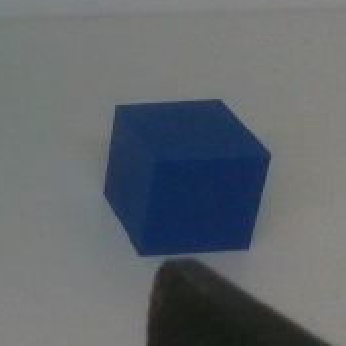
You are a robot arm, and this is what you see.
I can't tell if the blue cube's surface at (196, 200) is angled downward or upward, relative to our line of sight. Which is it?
Down.
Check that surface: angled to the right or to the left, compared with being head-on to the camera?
Right.
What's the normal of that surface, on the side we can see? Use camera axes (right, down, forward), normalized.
[0.33, 0.55, -0.76]
